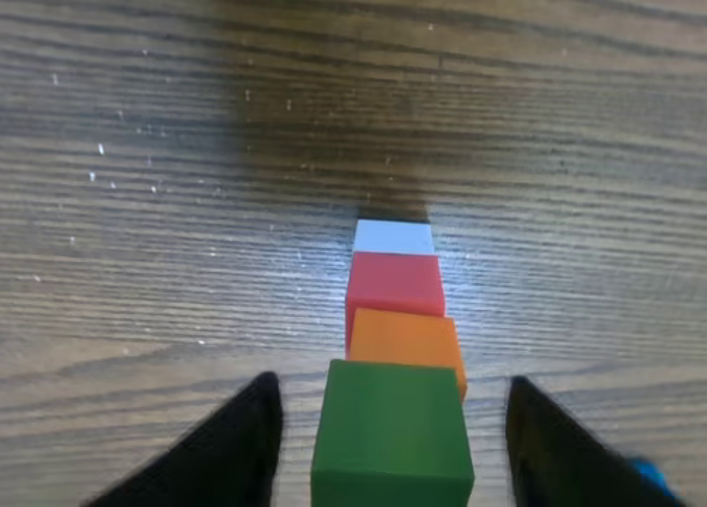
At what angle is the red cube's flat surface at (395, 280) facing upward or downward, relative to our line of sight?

58 degrees up

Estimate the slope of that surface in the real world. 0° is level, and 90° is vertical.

87 degrees

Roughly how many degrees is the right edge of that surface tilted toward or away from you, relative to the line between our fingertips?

1 degree away

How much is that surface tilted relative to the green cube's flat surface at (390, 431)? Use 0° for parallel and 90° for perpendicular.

4 degrees

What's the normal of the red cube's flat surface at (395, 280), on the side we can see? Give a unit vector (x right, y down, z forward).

[0.00, -0.88, -0.47]

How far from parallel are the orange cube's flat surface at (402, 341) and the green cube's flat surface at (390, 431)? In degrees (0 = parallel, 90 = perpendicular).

4 degrees

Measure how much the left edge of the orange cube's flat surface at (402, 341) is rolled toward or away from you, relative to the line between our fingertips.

1 degree toward

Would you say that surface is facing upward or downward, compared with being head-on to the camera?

up

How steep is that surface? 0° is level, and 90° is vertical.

87 degrees

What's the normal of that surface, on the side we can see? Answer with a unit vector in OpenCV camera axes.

[-0.01, -0.88, -0.48]

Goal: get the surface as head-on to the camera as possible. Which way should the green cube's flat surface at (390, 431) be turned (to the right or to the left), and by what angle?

turn it 3 degrees left

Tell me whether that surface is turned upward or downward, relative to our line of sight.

up

